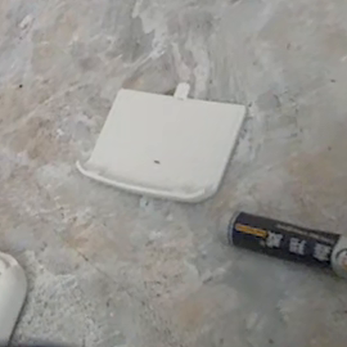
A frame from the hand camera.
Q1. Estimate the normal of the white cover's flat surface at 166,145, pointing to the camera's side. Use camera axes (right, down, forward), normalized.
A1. x=-0.41, y=-0.49, z=-0.77

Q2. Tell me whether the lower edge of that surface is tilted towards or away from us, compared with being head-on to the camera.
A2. towards

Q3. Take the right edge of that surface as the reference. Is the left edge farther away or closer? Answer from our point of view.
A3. farther away

